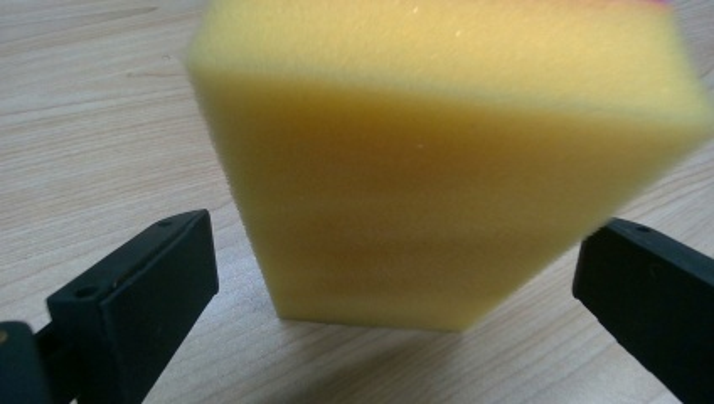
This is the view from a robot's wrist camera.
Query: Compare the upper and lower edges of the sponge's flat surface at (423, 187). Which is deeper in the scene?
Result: The lower edge.
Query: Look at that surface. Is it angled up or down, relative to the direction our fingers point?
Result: Down.
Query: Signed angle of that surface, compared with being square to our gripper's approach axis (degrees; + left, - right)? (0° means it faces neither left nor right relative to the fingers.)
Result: 5
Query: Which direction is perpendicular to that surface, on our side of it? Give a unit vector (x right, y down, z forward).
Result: [-0.06, 0.83, -0.55]
